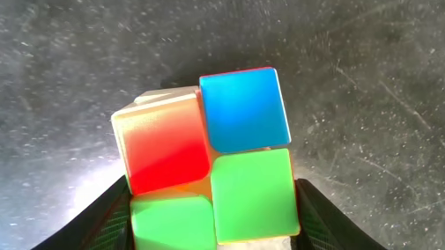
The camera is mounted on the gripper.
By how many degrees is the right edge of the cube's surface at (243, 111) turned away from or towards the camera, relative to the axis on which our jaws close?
2° away
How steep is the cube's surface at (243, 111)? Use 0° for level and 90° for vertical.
4°
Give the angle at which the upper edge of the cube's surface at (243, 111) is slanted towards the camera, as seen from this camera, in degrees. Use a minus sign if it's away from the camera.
-3
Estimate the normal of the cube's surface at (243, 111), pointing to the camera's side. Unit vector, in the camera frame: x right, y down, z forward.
x=0.06, y=-0.01, z=-1.00
